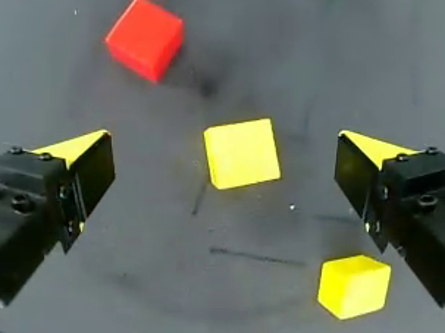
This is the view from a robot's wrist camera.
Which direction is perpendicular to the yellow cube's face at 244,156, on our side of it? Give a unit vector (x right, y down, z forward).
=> x=0.13, y=0.01, z=-0.99
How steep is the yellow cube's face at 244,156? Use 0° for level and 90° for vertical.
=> 1 deg
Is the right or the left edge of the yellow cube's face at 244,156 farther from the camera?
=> right
